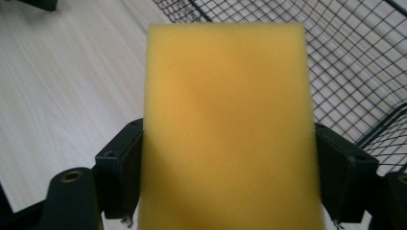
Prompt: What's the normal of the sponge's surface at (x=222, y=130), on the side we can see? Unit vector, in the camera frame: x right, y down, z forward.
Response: [-0.01, -0.18, -0.98]

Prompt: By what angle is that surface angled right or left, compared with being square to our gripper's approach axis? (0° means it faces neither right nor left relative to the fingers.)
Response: left by 1°

